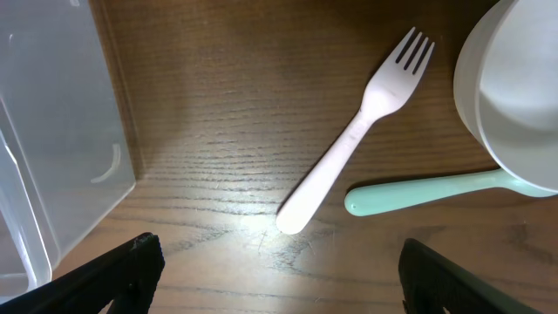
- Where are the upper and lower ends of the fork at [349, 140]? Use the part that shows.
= [428, 36] and [280, 230]
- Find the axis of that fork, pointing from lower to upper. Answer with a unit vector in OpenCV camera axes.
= x=0.52, y=-0.78, z=-0.36
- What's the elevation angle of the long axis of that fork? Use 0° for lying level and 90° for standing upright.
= 3°
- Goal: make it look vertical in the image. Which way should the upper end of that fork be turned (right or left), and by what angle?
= turn it left by 37°
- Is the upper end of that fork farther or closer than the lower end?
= closer
